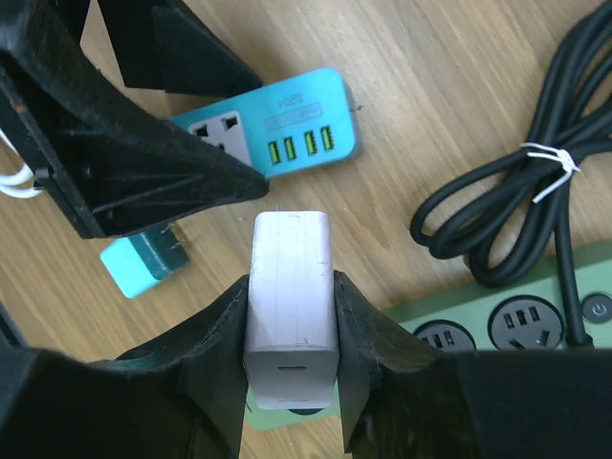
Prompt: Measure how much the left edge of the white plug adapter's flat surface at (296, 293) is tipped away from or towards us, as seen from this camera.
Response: away from us by 1 deg

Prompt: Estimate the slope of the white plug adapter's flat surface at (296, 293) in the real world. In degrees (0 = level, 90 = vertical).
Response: 52 deg

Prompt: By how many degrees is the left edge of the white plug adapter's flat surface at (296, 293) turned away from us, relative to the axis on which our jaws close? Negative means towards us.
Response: -1

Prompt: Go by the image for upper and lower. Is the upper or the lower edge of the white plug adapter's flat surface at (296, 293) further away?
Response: the upper edge

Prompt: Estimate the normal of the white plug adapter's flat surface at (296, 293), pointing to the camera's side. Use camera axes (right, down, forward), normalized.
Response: (0.00, -0.65, -0.76)

